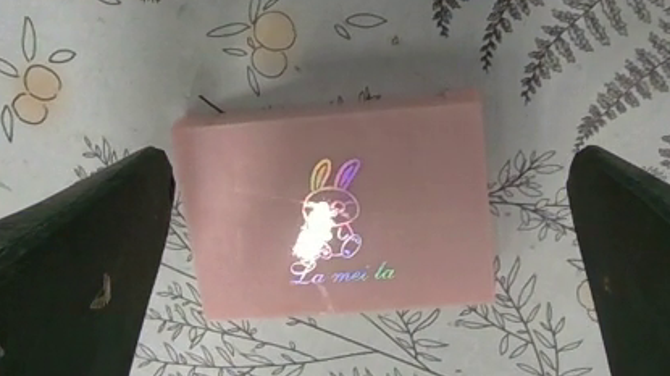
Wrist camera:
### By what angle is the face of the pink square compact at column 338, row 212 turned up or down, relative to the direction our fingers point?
37 degrees up

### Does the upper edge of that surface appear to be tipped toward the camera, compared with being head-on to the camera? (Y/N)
Y

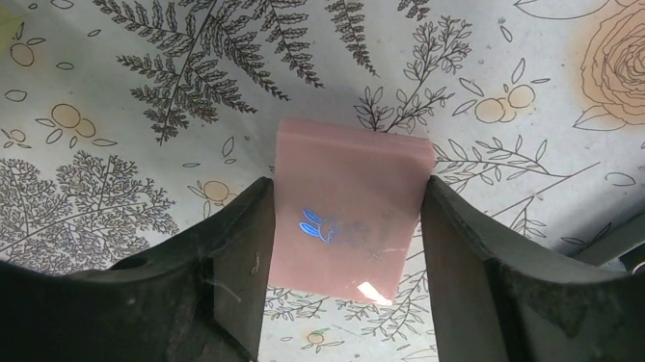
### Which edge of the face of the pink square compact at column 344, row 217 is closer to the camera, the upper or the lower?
the upper edge

